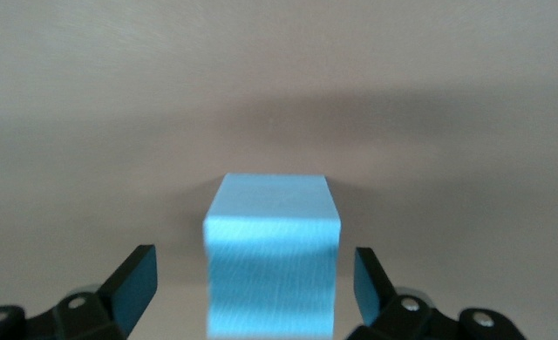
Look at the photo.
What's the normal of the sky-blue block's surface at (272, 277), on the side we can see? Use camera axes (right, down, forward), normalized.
x=0.00, y=0.28, z=-0.96
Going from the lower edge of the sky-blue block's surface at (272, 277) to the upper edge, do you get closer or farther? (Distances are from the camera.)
closer
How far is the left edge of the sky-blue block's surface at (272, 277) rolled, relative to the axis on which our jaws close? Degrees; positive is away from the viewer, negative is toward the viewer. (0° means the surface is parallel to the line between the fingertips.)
0
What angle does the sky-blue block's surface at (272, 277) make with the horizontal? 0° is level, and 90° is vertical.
1°
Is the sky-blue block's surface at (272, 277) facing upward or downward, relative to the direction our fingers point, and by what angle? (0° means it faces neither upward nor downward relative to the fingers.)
3° down
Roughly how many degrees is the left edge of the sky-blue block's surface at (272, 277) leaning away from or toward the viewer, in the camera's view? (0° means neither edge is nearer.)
1° away
